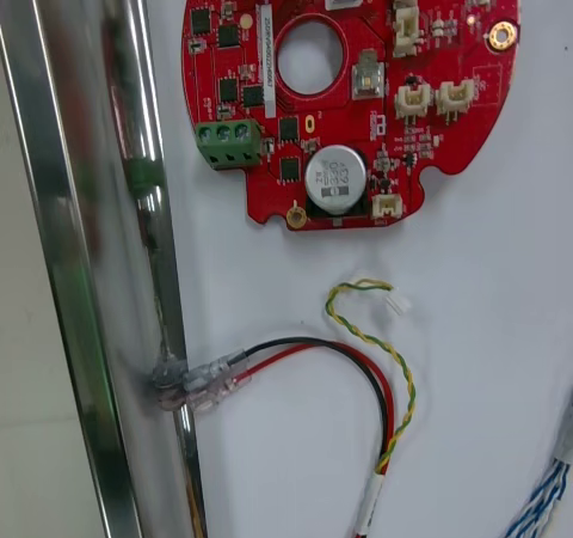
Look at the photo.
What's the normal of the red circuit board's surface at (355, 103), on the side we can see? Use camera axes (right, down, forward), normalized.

x=-0.15, y=0.02, z=-0.99

